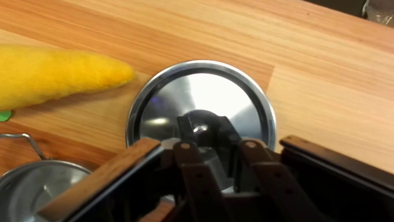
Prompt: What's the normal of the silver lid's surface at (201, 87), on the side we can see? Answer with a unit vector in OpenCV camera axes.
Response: [0.12, 0.13, -0.98]

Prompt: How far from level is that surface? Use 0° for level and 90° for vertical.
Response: 3°

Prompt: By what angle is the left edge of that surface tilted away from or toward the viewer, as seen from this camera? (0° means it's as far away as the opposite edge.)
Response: 8° toward the viewer

